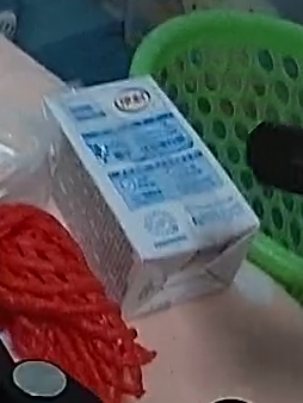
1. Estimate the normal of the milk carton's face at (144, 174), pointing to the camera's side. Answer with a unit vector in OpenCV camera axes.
x=0.23, y=-0.71, z=-0.67
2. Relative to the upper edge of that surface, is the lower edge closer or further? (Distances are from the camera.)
closer
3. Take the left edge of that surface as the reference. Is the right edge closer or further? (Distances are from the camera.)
further
